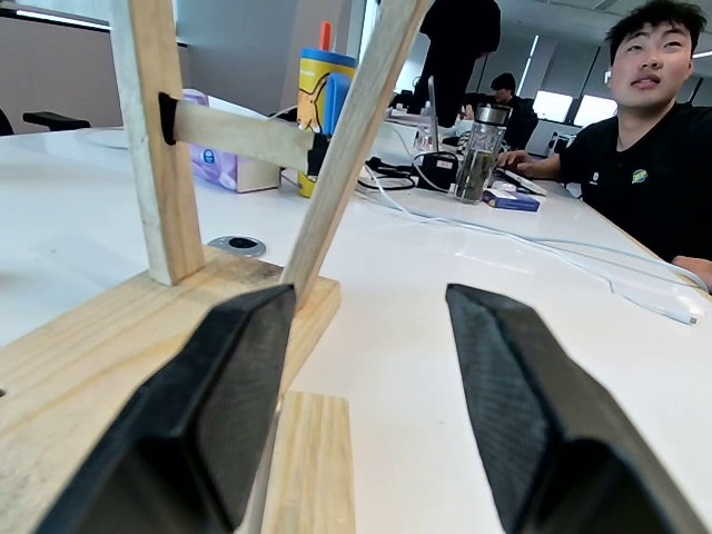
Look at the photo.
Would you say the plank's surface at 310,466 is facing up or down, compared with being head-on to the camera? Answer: up
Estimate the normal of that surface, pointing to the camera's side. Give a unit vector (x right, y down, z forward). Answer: (0.13, -0.89, -0.43)
